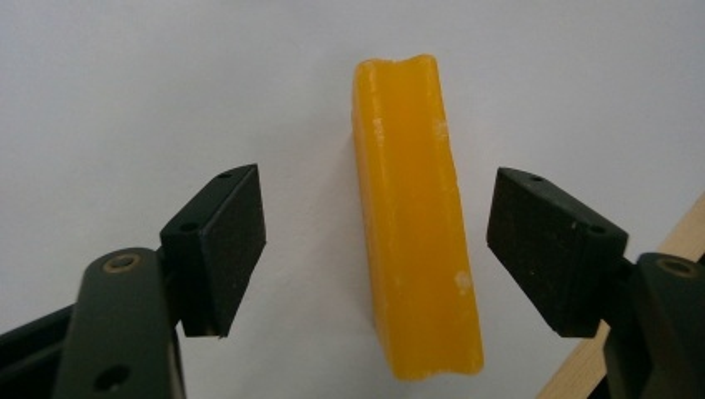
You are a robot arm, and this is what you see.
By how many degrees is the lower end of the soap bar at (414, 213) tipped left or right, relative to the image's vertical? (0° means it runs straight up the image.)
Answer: Right by 9°.
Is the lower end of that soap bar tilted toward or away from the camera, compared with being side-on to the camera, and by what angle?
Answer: Toward by 6°.
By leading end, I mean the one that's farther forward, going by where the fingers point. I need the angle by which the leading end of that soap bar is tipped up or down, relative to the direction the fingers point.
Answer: Up by 64°.
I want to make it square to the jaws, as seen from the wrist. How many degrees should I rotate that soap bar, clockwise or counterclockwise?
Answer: Turn it clockwise by 8°.
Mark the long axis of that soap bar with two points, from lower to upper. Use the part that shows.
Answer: (440, 378) and (389, 56)
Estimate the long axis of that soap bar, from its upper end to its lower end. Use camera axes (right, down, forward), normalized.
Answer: (0.13, 0.98, -0.15)
